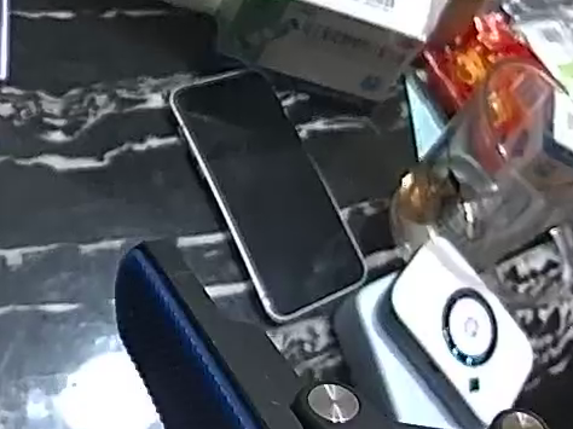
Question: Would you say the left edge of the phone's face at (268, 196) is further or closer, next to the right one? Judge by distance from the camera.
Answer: closer

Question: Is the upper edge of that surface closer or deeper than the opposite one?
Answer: deeper

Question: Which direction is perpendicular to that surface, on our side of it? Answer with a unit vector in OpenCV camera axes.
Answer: x=0.43, y=-0.42, z=-0.80

